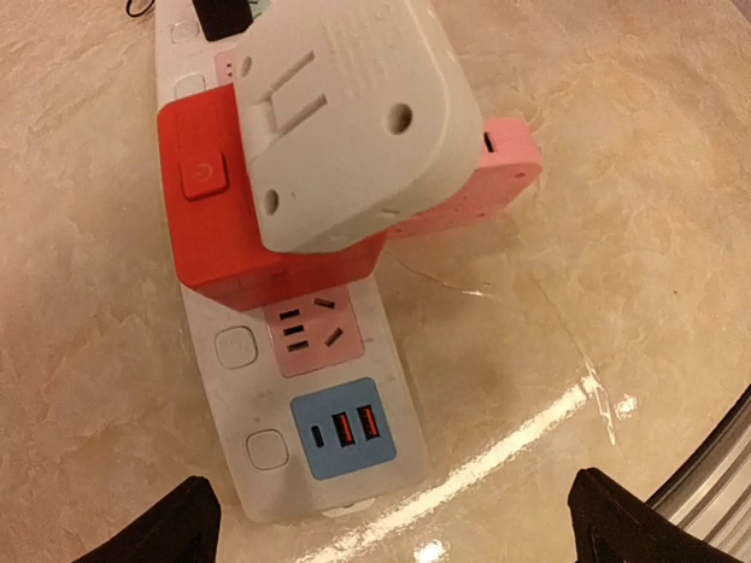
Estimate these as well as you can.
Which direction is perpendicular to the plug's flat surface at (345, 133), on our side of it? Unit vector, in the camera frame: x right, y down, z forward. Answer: [-0.61, 0.06, -0.79]
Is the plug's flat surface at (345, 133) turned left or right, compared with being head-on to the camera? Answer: Left
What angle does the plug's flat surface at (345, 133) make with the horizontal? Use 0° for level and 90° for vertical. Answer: 43 degrees
